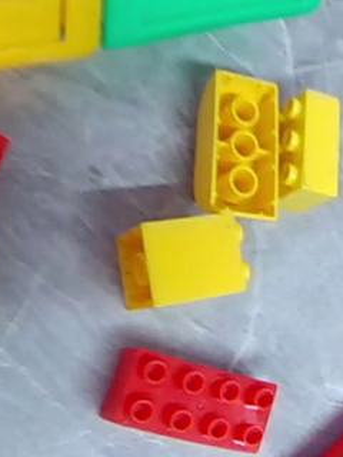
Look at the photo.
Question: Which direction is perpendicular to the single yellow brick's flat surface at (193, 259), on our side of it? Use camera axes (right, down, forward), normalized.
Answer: x=0.38, y=-0.20, z=-0.90

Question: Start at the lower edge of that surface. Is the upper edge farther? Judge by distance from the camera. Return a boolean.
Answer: True

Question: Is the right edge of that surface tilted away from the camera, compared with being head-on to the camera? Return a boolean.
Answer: True

